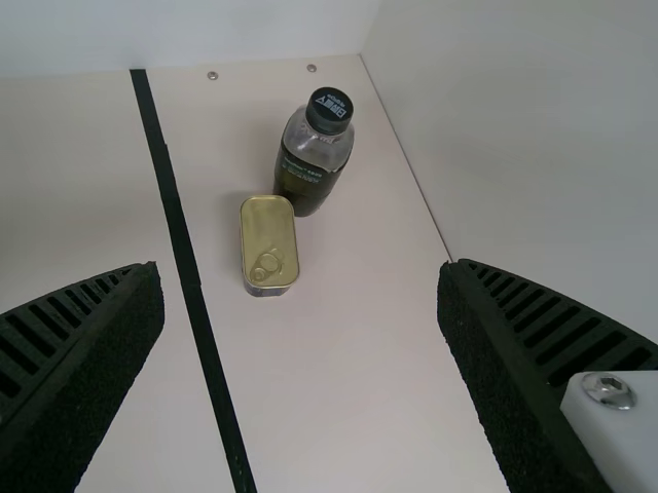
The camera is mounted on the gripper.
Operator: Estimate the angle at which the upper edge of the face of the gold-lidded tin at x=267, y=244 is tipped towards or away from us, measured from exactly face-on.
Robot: Away by 20 degrees.
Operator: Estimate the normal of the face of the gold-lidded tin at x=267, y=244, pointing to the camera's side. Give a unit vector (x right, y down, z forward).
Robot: [0.23, -0.33, -0.92]
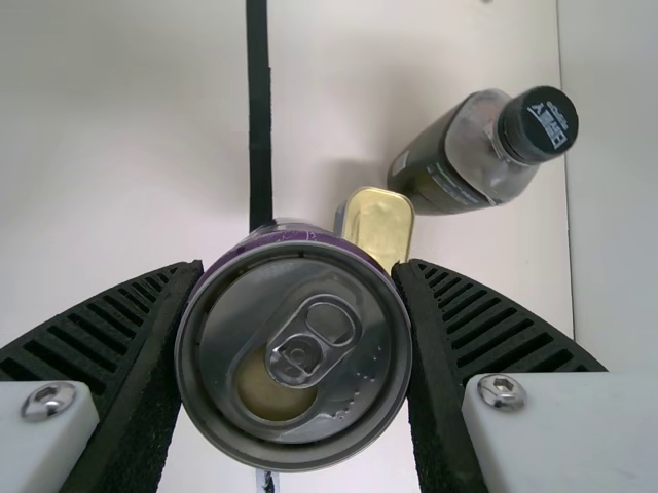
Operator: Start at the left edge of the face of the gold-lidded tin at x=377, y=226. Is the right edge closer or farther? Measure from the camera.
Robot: Farther.
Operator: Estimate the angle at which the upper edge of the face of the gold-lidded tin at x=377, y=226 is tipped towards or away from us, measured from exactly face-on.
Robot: Away by 4 degrees.
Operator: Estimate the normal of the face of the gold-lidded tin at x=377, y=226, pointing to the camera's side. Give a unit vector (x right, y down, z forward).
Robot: [0.19, -0.03, -0.98]
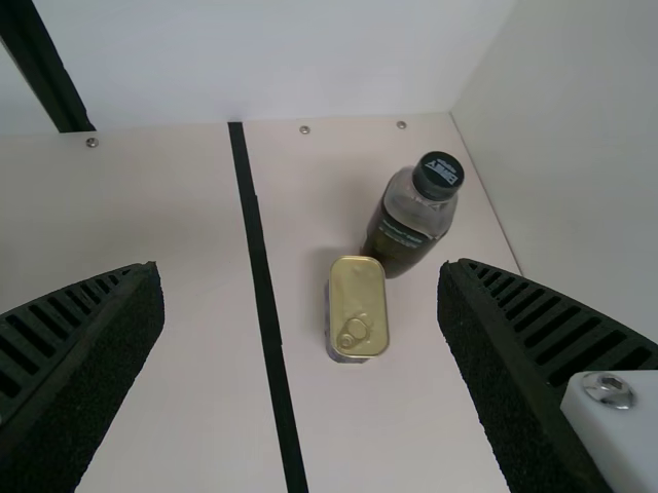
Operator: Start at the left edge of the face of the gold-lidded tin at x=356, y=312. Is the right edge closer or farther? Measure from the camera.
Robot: Farther.
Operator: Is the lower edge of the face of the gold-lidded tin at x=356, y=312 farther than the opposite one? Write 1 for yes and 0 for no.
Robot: 0
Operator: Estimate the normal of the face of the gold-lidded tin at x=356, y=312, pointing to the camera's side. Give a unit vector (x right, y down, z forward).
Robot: [0.13, -0.41, -0.90]
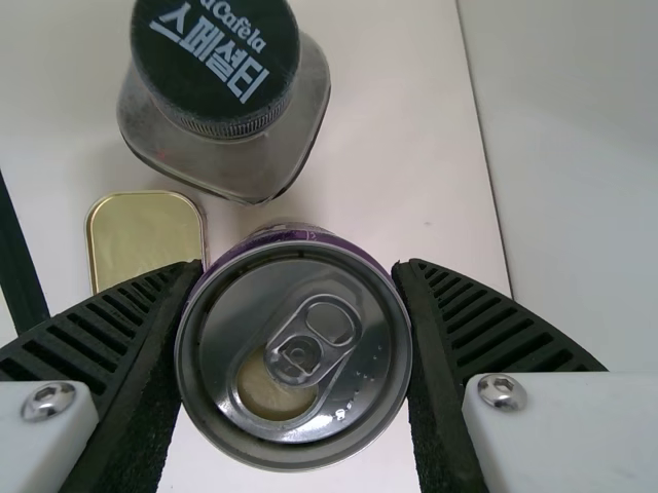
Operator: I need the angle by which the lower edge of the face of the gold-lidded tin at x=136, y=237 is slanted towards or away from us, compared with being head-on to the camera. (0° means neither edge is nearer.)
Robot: Away by 6 degrees.
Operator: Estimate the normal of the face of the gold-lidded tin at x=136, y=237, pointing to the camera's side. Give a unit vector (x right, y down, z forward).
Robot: [0.16, 0.12, -0.98]
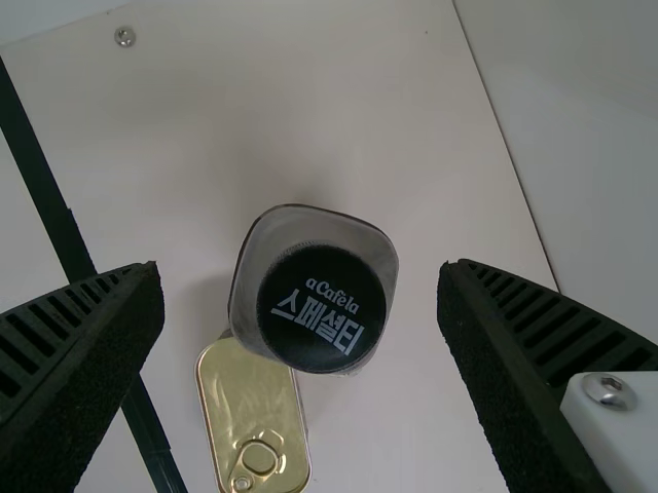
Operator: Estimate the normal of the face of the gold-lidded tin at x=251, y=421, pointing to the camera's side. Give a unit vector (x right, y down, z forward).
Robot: [0.05, 0.05, -1.00]
